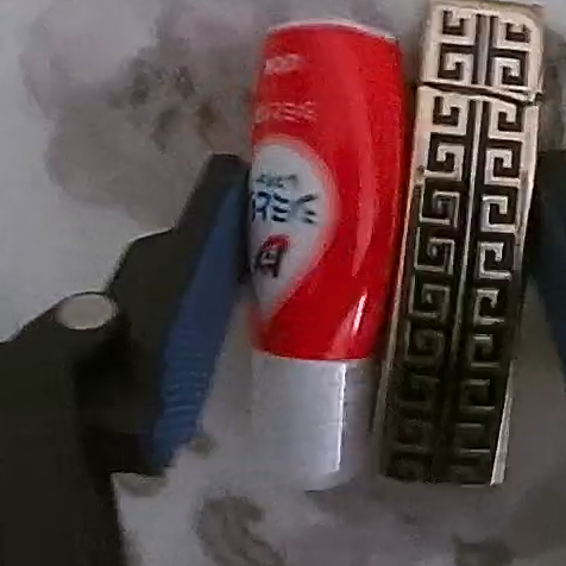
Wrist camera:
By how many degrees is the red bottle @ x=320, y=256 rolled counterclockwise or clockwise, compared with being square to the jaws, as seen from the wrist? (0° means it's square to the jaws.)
clockwise by 3 degrees
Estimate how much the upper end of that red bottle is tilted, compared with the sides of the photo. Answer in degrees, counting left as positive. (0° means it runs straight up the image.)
-2
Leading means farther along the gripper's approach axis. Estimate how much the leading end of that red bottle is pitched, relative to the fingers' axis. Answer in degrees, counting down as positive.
-66
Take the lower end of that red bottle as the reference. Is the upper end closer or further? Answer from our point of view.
closer
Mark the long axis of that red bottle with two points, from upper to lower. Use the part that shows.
x=330, y=20 and x=314, y=489
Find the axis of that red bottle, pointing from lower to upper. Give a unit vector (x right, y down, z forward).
x=0.04, y=-0.96, z=-0.26
